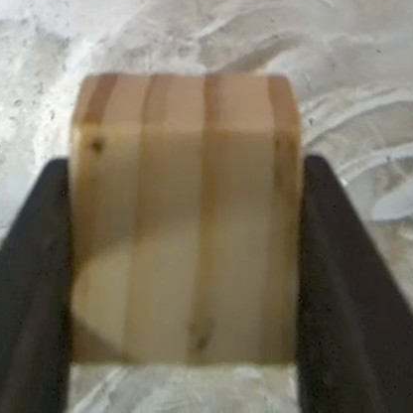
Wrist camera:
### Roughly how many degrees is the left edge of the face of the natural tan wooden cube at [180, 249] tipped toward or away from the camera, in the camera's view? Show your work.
Normal (right, down, forward): [0.04, 0.51, -0.86]
Result: 0°

